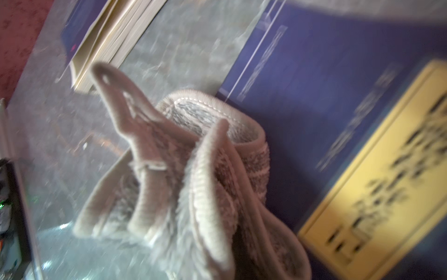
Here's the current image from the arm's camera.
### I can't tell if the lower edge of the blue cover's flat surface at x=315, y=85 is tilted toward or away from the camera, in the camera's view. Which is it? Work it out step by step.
Normal (right, down, forward): (-0.46, -0.18, -0.87)
Result: Toward.

